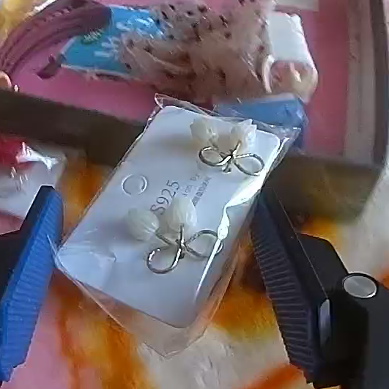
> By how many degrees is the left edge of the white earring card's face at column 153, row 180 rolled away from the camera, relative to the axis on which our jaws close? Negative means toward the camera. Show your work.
Normal (right, down, forward): (-0.07, -0.58, -0.81)
Line between the fingertips: (1.00, -0.01, 0.09)
Result: 8
